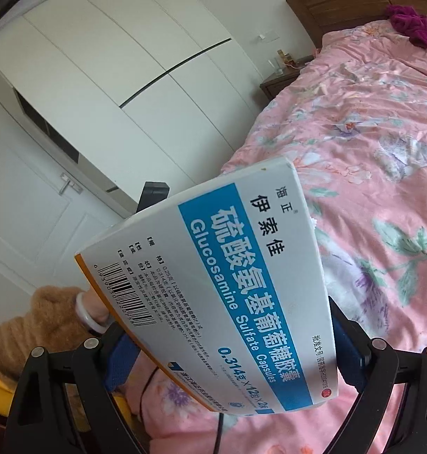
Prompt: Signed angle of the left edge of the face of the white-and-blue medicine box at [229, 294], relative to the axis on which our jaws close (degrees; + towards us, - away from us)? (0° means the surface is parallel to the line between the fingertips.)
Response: -3

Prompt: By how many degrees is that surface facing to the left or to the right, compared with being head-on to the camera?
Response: 5 degrees left

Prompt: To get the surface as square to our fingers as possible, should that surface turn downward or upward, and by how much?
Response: turn it 7 degrees up

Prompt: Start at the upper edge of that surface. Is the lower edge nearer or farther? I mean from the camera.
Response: farther

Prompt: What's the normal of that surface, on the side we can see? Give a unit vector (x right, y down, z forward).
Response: x=-0.14, y=0.31, z=-0.94

